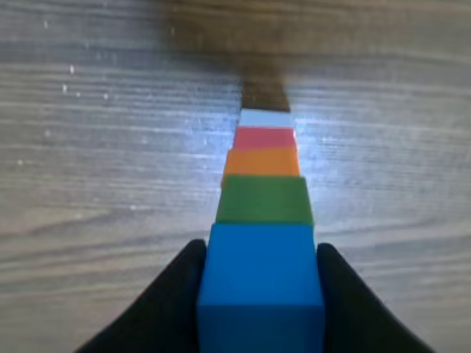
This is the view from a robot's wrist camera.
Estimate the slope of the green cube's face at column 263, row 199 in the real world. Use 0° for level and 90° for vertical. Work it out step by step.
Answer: Normal (right, down, forward): (-0.02, -0.90, -0.44)
Up: (-0.06, 0.44, -0.89)
Result: 90 degrees.
